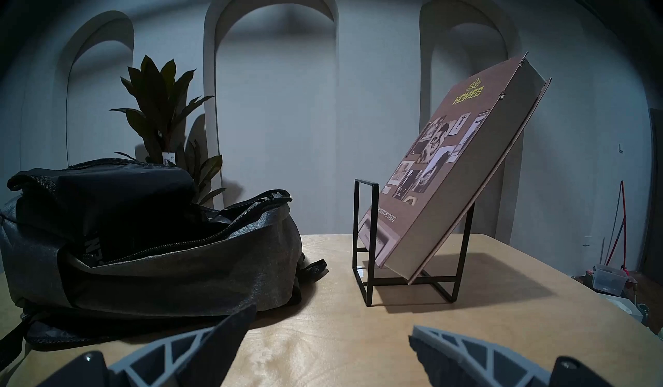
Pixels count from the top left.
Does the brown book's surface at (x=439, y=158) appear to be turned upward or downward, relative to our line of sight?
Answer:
up
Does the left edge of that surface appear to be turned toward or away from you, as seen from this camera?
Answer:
away
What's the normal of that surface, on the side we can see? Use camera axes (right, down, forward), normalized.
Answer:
[-0.84, -0.53, -0.11]
